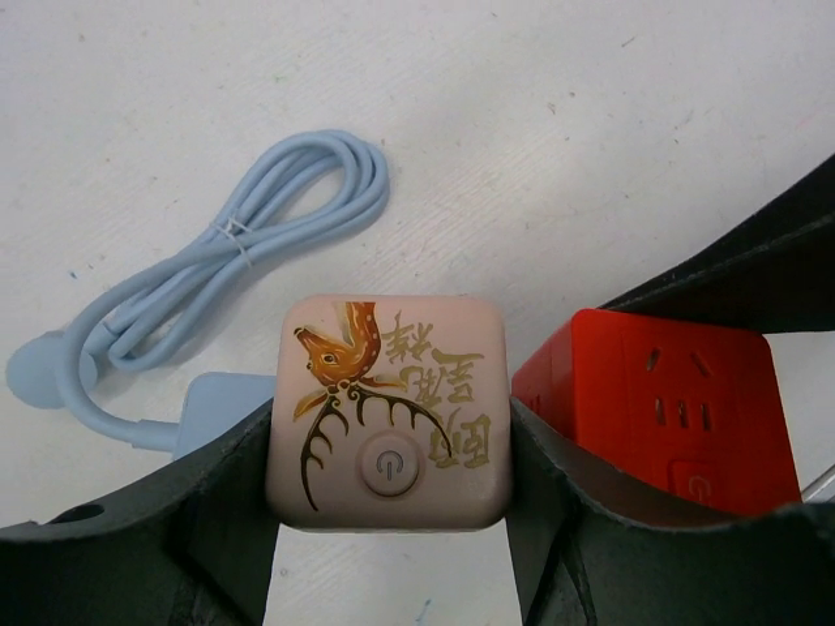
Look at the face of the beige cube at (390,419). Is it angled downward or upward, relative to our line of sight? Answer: upward
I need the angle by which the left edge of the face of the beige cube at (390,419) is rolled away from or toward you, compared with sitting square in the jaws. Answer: 0 degrees
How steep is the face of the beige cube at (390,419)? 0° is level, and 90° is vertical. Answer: 21 degrees
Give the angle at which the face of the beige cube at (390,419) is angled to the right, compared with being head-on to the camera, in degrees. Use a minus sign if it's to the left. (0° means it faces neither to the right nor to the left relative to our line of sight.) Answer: -3
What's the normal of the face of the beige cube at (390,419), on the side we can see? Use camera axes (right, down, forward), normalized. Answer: x=0.00, y=-0.39, z=-0.92
